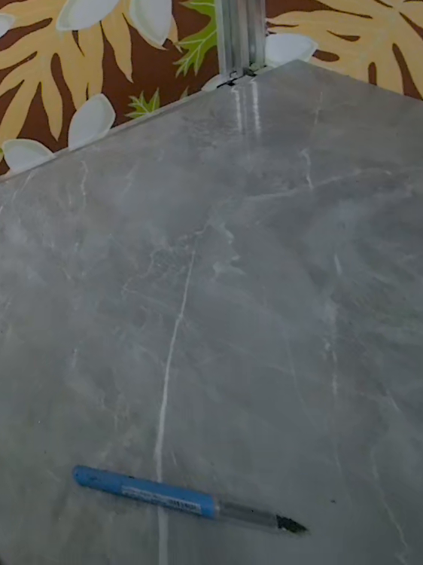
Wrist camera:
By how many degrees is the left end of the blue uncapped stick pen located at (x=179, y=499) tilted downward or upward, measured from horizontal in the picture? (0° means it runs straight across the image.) Up by 13 degrees.
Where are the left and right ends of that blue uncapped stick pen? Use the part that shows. (x=73, y=474) and (x=308, y=530)
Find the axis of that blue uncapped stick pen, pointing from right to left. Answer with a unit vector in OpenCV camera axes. (-1.00, 0.04, -0.06)
